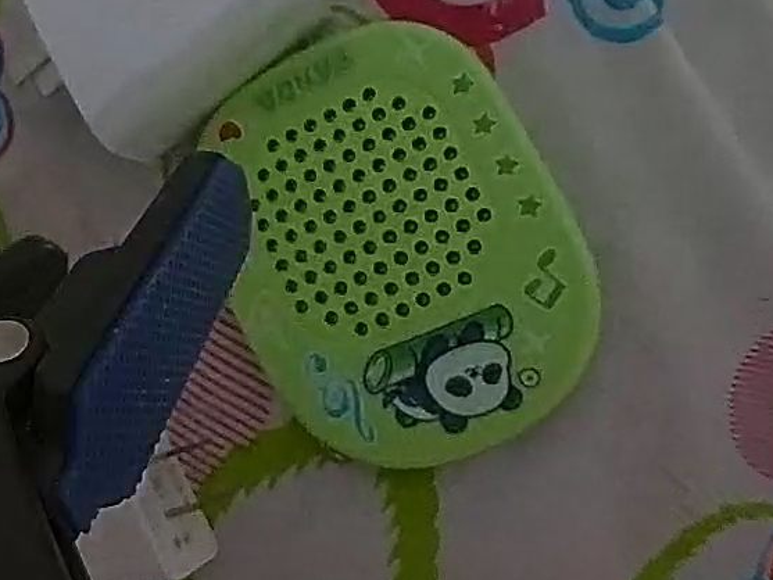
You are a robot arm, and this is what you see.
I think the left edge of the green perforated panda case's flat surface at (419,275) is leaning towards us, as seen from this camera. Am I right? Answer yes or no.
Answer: no
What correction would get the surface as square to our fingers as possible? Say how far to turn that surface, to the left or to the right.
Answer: turn it right by 5 deg
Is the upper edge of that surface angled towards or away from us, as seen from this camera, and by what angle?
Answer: towards by 1 deg
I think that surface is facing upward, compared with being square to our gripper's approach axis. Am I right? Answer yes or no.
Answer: yes
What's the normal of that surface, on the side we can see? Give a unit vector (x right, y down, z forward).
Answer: [-0.24, 0.04, -0.97]
